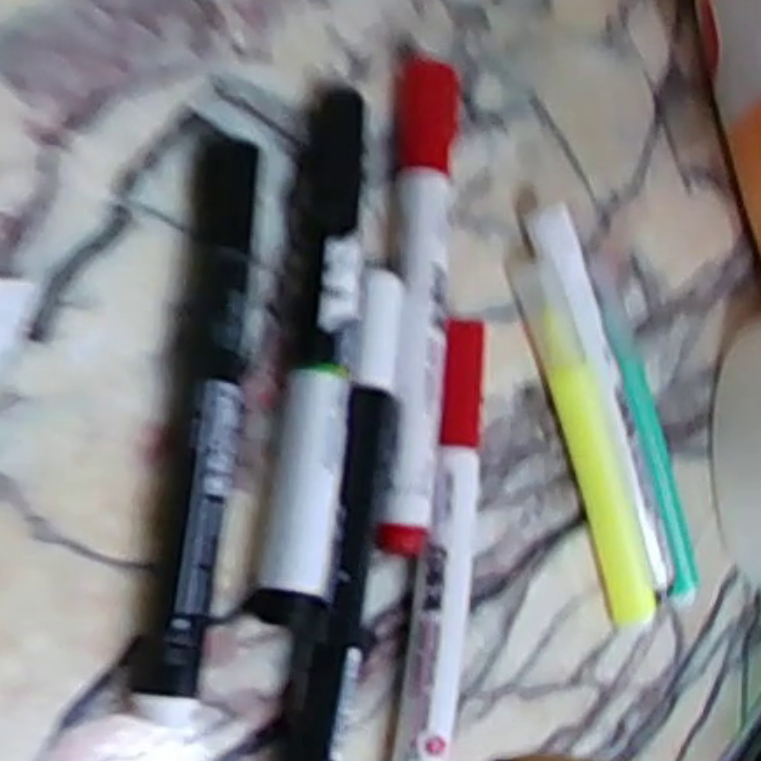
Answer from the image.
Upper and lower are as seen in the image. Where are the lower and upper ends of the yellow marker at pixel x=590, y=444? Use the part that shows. x=640, y=625 and x=528, y=264
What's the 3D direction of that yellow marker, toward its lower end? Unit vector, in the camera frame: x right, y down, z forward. (0.37, 0.91, 0.19)
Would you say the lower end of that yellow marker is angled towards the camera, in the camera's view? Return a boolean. false
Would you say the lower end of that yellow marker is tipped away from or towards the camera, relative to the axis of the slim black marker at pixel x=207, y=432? away from the camera
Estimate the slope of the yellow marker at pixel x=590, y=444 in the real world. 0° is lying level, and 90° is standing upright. 1 degree
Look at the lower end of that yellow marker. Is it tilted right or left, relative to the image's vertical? right
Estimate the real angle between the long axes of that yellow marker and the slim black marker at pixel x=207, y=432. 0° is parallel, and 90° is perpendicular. 36 degrees
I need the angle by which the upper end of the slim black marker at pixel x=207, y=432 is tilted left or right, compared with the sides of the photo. right by 6 degrees
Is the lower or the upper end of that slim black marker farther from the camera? the upper end
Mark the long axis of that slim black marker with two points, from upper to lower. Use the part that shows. x=232, y=136 and x=171, y=723
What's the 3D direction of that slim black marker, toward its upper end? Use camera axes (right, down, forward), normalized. (0.04, -0.96, 0.27)
